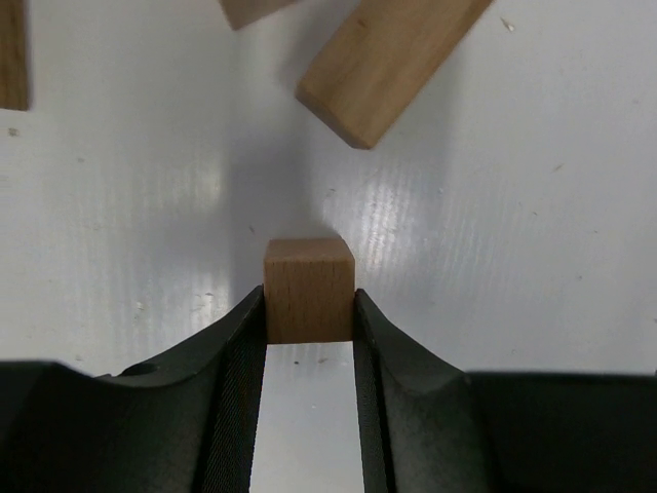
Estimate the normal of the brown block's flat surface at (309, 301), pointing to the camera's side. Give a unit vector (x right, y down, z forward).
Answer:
(0.04, 0.25, -0.97)
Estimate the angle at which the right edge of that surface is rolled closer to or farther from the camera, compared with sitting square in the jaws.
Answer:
Farther by 3°.
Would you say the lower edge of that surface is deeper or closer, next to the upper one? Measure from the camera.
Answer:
Deeper.
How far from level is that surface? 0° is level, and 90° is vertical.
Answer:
3°.
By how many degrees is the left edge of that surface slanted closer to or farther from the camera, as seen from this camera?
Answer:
0°.
